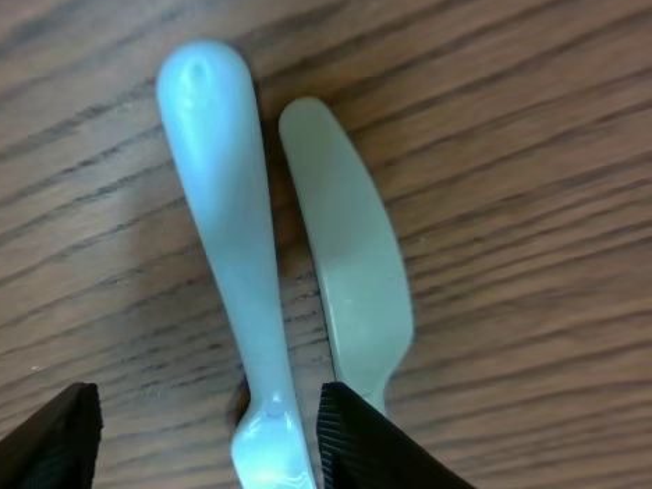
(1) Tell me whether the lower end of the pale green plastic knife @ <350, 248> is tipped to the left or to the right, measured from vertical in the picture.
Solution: right
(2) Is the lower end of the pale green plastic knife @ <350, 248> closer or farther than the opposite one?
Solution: farther
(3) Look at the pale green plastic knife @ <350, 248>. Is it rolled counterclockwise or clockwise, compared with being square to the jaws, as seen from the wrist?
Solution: CCW
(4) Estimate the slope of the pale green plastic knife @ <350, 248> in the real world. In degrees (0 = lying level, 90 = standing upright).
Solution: 1 deg
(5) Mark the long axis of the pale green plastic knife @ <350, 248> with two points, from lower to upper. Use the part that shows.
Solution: <395, 411> and <308, 96>
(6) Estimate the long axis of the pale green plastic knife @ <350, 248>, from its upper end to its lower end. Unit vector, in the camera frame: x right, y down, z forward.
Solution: (0.25, 0.89, 0.38)
